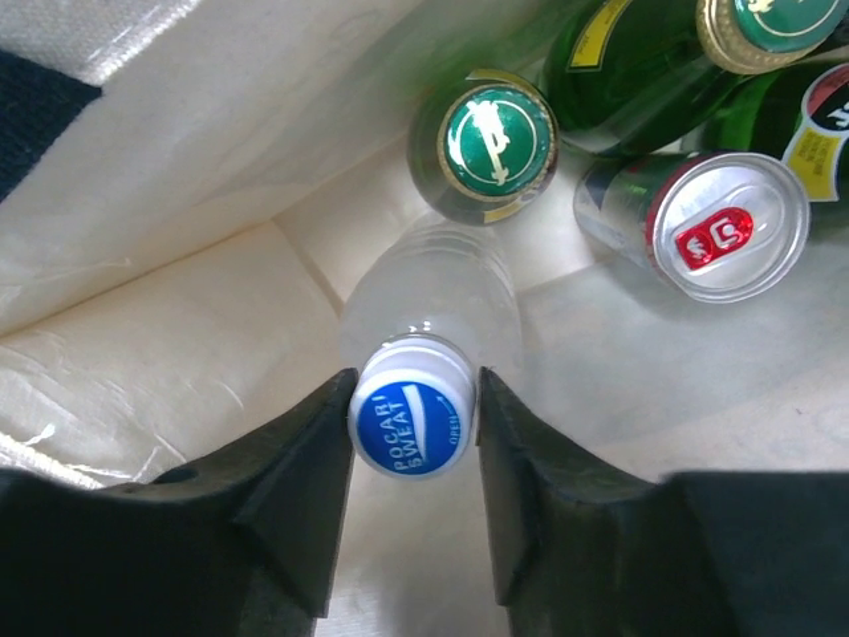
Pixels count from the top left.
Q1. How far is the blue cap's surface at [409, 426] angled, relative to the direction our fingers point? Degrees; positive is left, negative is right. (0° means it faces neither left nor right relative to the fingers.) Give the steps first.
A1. Normal (right, down, forward): x=-0.06, y=0.25, z=-0.97
Fingers: x=0.02, y=-0.77, z=0.64
Result: 2

